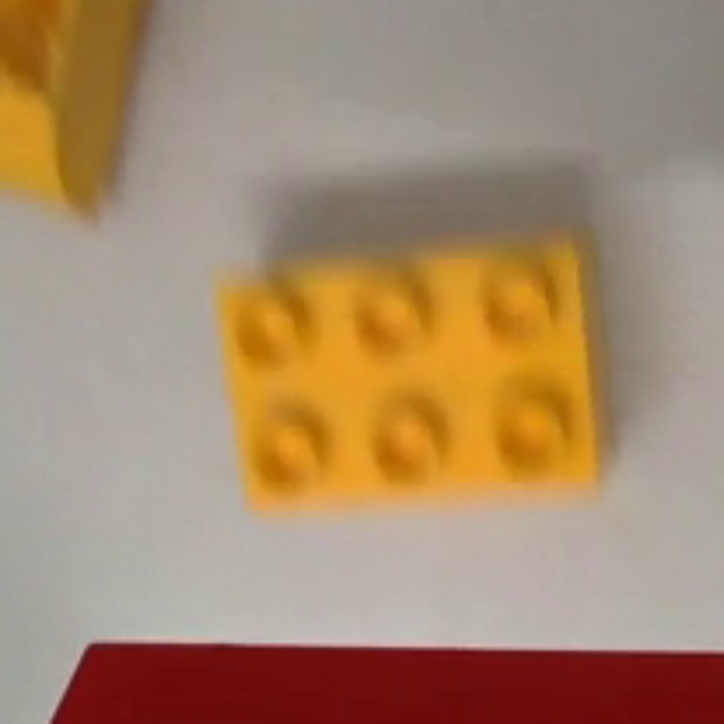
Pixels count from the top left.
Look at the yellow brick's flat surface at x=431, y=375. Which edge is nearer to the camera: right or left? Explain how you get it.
Normal (right, down, forward): (-0.28, 0.11, -0.95)
Result: right
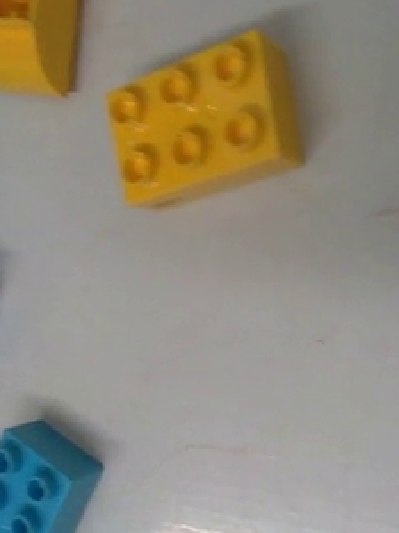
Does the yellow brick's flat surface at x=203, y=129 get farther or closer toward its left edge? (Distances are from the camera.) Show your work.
Normal (right, down, forward): (-0.46, -0.05, -0.89)
Result: farther
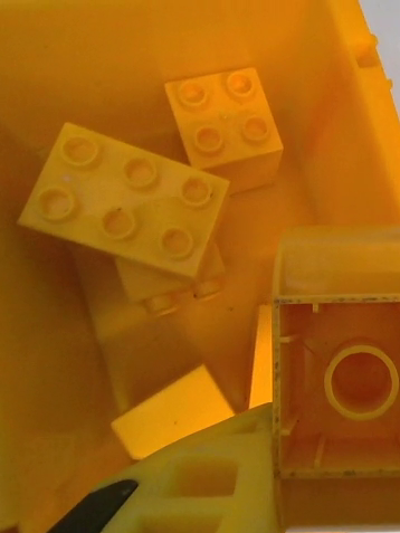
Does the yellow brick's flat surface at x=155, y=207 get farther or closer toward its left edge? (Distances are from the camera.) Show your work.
Normal (right, down, forward): (-0.10, -0.09, -0.99)
Result: farther
